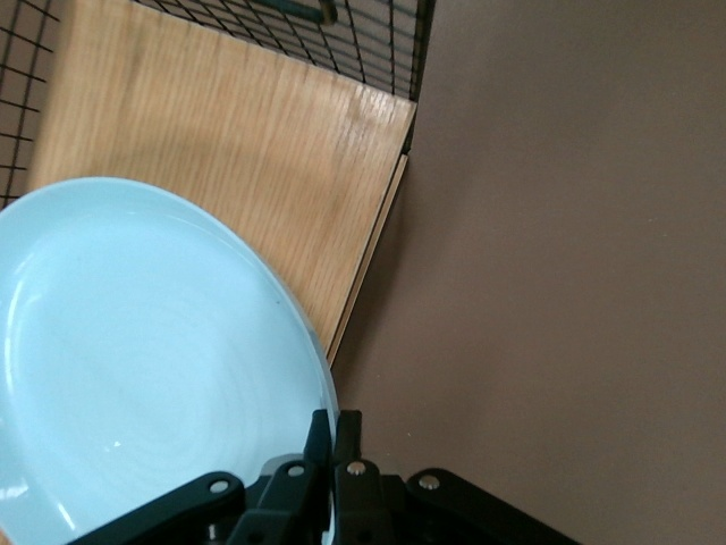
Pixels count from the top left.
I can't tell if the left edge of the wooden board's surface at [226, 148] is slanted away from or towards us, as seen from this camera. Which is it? away from us
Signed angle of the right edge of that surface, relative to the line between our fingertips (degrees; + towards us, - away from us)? 4
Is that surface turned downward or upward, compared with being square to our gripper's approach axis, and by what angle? 0°
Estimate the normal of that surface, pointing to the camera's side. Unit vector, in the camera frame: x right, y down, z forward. (-0.07, 0.11, -0.99)
